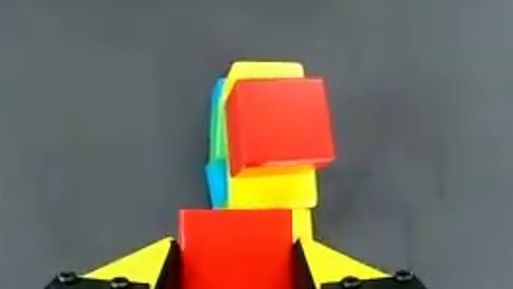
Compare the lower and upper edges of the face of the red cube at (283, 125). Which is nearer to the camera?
The lower edge

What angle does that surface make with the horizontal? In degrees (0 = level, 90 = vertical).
2°

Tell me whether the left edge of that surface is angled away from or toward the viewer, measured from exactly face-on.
Toward the viewer

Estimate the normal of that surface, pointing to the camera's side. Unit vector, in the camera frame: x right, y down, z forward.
[0.16, -0.19, -0.97]

